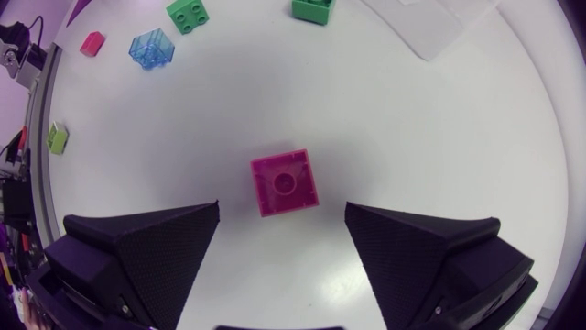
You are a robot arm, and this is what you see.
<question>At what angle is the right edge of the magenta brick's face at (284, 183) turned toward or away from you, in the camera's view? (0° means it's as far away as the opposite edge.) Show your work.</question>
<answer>Normal (right, down, forward): x=0.00, y=-0.16, z=-0.99
Result: 2 degrees toward</answer>
